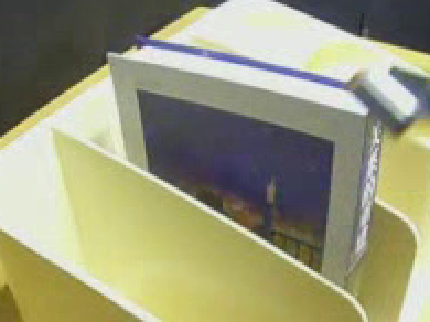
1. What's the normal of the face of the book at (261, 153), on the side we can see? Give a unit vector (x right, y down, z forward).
[-0.55, 0.46, -0.70]
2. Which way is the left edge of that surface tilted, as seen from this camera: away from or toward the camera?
away from the camera
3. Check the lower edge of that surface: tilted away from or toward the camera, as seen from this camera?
away from the camera
